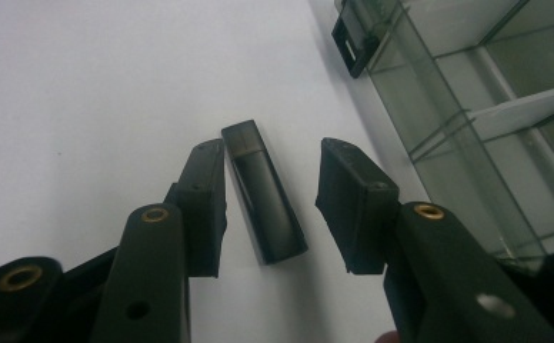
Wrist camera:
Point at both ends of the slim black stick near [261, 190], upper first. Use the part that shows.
[237, 124] and [286, 259]
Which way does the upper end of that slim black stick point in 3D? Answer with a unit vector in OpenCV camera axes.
[-0.35, -0.90, 0.27]
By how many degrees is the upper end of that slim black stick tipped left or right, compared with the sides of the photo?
Left by 20°
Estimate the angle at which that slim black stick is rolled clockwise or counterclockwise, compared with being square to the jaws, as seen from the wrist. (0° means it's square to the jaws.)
Counterclockwise by 23°
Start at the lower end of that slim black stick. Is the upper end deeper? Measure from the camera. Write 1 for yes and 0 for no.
1
